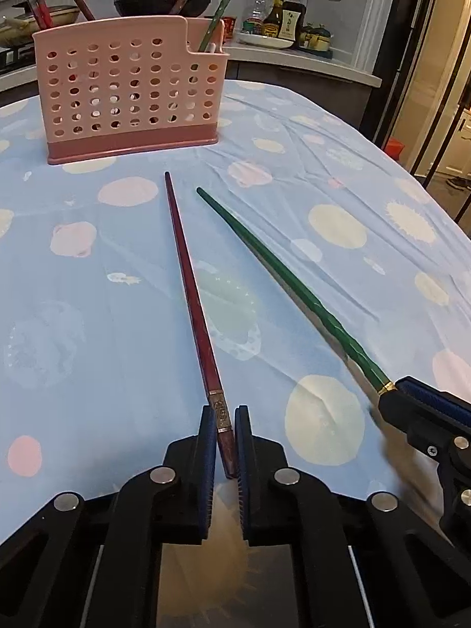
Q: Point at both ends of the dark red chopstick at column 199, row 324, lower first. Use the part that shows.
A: column 236, row 476 and column 165, row 172
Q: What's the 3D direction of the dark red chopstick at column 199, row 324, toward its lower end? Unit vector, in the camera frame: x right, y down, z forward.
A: [0.25, 0.80, -0.55]
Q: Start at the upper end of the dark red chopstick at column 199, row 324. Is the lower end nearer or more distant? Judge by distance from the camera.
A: nearer
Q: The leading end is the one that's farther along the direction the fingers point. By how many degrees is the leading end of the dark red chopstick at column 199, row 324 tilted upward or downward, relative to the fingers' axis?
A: up by 43 degrees
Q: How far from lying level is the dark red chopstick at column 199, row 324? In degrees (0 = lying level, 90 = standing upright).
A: 0 degrees
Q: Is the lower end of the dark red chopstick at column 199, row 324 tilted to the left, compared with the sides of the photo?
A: no
